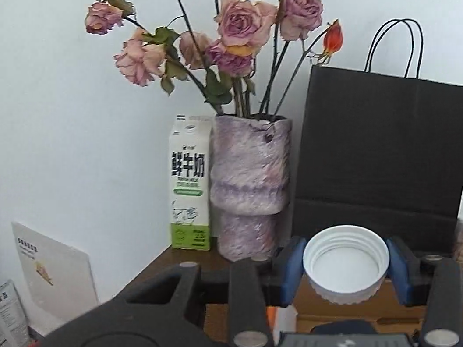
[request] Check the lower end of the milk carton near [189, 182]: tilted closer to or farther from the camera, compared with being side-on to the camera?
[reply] Farther from the camera.
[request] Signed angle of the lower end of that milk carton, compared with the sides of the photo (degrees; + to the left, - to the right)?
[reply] 0
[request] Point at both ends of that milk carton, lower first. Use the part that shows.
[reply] [191, 249] and [190, 115]
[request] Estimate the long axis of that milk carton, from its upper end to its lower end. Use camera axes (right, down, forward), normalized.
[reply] (-0.03, 0.98, 0.20)
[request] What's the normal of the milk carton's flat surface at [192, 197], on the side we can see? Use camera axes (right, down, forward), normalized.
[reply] (-0.10, 0.21, -0.97)
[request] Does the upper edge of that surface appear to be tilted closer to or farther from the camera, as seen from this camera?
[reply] Closer to the camera.
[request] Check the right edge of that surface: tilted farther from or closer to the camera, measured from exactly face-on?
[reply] Closer to the camera.
